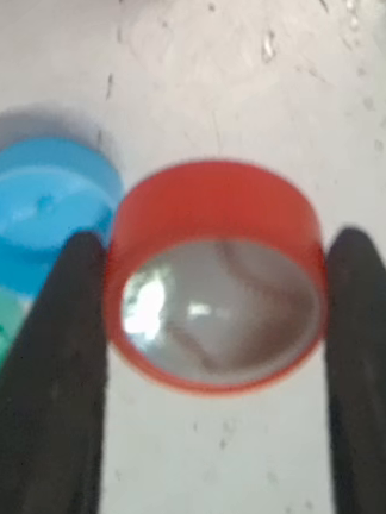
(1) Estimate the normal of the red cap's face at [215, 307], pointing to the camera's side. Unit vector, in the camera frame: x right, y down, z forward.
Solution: (0.01, 0.67, -0.74)
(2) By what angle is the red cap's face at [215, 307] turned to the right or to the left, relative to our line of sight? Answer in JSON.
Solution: {"direction": "right", "degrees": 2}
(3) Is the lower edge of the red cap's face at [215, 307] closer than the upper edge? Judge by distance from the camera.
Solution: No
